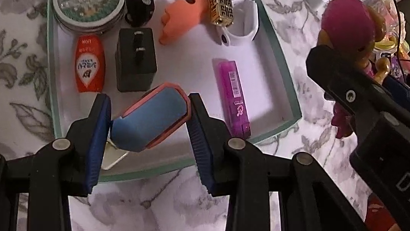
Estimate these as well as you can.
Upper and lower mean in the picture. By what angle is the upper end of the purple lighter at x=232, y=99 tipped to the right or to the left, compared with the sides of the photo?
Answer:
To the left by 12 degrees.
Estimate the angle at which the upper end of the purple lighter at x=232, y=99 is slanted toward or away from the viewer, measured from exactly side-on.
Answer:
Away from the viewer by 6 degrees.
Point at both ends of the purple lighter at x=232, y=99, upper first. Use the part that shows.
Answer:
x=223, y=57 and x=240, y=140
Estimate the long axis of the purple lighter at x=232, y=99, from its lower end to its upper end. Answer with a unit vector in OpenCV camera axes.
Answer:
x=-0.18, y=-0.98, z=0.06
